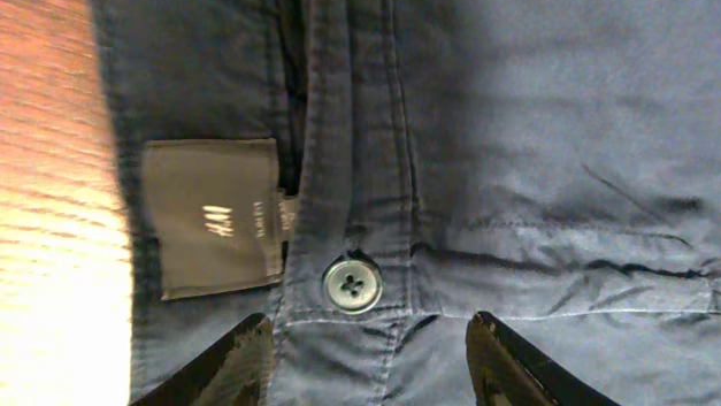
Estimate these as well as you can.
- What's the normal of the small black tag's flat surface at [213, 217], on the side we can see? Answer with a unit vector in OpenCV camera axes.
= x=0.33, y=0.21, z=-0.92
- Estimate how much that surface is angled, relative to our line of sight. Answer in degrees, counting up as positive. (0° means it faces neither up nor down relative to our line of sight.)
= -14
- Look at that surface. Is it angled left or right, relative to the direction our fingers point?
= Right.
